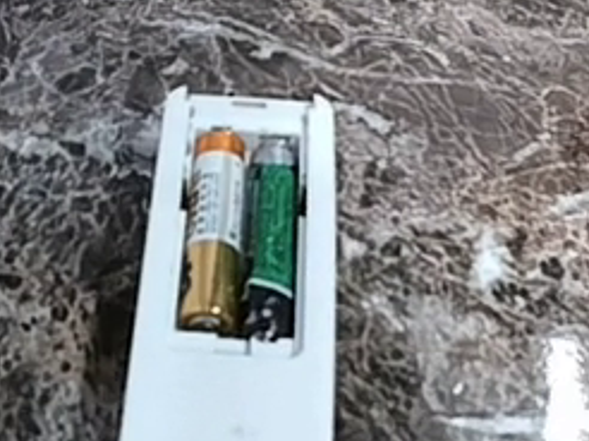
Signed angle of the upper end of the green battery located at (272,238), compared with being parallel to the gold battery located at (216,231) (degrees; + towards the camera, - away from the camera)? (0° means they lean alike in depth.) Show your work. Ends: upper (274,137); lower (268,339)
Axis, lower to upper (right, down, forward): x=0.01, y=-0.83, z=0.56
Other ends: upper (220,130); lower (210,333)
Other axis, lower to upper: x=-0.01, y=-0.82, z=0.57
Result: 1
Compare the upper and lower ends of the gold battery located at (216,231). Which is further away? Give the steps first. Ends: lower (210,333); upper (220,130)
Axis, upper to lower (right, down, forward): x=0.01, y=0.82, z=-0.57
Result: the upper end
